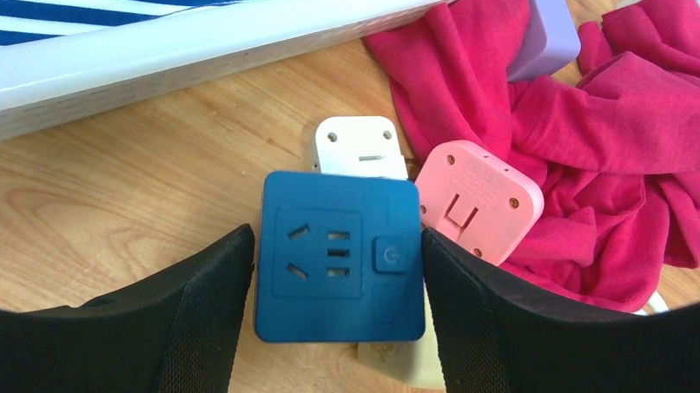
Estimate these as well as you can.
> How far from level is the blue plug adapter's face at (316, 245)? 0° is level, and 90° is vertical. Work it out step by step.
Normal (right, down, forward): x=0.26, y=-0.19, z=-0.95
Up: x=0.41, y=-0.21, z=-0.89
Result: 9°
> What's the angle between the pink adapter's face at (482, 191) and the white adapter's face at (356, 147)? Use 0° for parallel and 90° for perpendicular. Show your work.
Normal (right, down, forward): x=-0.65, y=0.21, z=-0.73
Other normal: x=0.40, y=-0.22, z=-0.89
Result: 70°
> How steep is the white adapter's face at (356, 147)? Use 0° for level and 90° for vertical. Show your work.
Normal (right, down, forward): x=0.40, y=-0.22, z=-0.89
Up: x=0.41, y=-0.21, z=-0.89
Result: 1°
